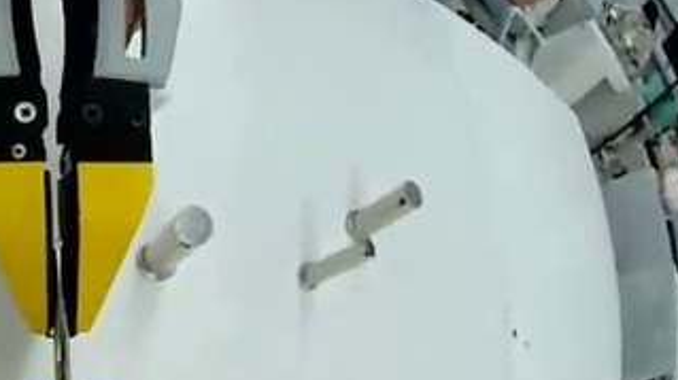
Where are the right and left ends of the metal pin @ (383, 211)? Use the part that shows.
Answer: (419, 190) and (346, 232)
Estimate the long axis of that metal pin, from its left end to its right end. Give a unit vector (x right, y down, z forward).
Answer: (0.61, -0.39, -0.69)
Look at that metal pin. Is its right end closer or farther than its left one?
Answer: closer
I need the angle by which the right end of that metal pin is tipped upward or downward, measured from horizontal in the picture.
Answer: upward by 30°
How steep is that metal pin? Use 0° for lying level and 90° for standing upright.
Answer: 89°
